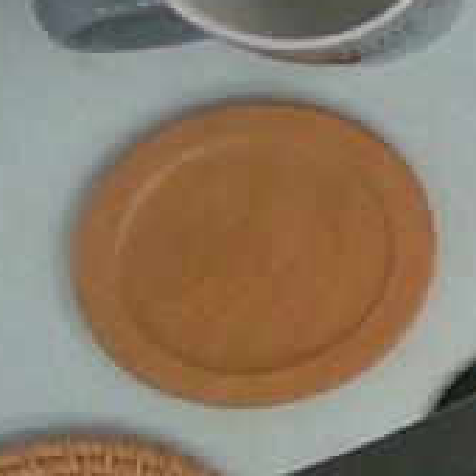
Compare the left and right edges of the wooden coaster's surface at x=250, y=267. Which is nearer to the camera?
right
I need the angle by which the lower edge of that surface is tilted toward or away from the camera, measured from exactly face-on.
toward by 1 deg
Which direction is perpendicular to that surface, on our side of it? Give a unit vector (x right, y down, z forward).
(-0.26, -0.03, -0.96)
